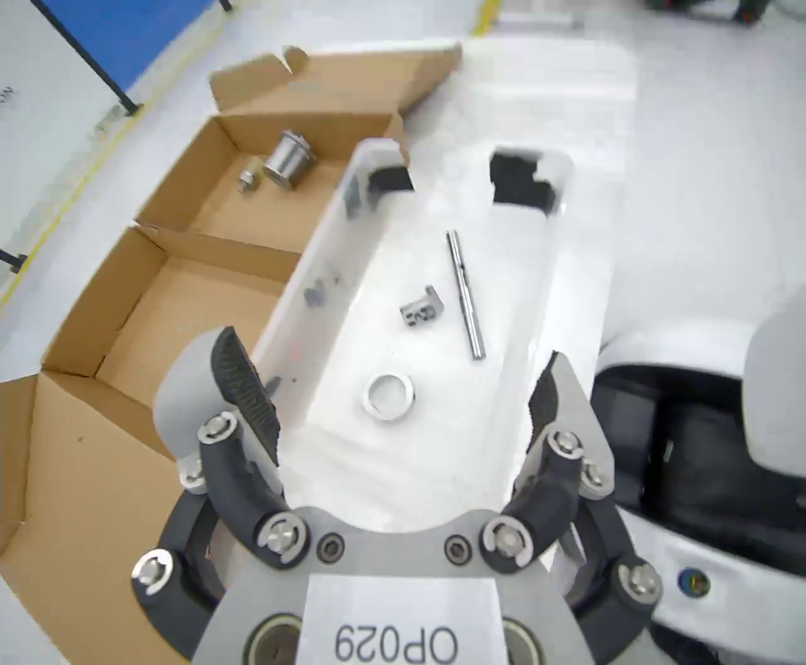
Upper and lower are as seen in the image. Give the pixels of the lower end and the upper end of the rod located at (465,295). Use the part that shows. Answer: (479,359) and (450,230)
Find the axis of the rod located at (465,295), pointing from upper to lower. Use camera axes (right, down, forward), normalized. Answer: x=0.11, y=0.91, z=-0.40
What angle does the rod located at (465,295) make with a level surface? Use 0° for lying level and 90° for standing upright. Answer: 0°
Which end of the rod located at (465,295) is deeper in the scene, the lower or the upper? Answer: Upper
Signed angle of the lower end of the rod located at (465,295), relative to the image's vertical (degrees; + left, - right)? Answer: -13
